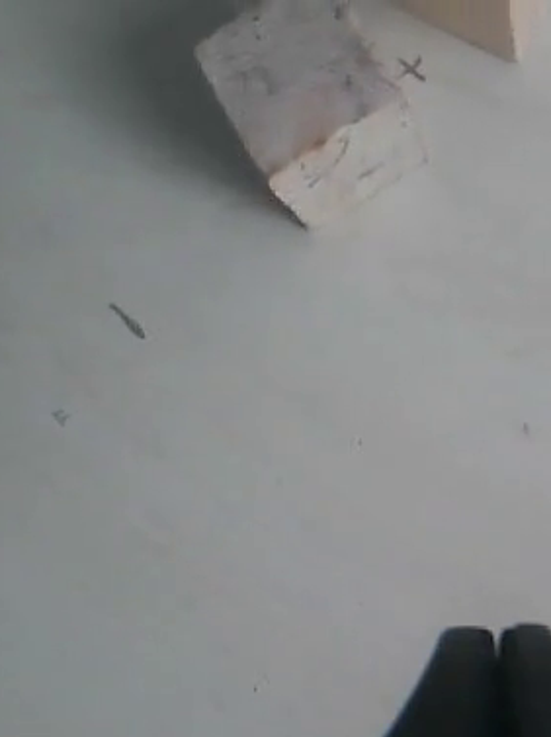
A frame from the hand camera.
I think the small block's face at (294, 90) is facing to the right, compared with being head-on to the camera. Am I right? No.
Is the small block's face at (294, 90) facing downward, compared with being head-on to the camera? No.
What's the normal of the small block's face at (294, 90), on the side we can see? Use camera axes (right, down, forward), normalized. (-0.31, -0.15, -0.94)
